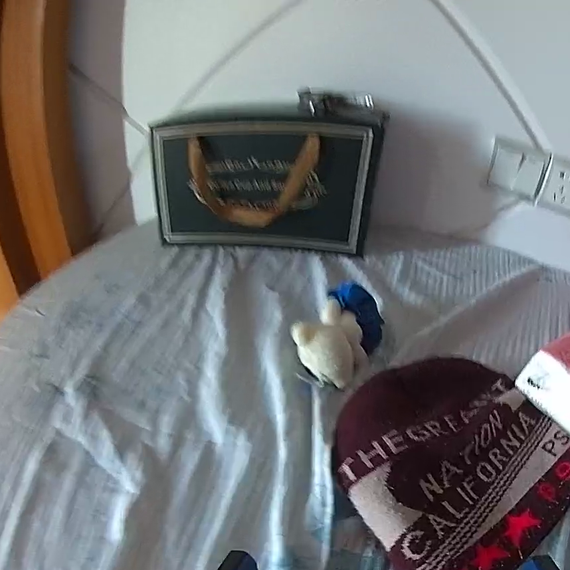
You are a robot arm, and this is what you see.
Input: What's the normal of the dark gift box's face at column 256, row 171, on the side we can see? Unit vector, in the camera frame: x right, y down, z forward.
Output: (-0.22, 0.53, -0.82)
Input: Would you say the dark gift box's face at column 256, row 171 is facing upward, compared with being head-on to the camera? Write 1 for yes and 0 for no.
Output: 0
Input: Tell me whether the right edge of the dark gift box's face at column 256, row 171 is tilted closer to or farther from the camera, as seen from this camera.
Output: closer
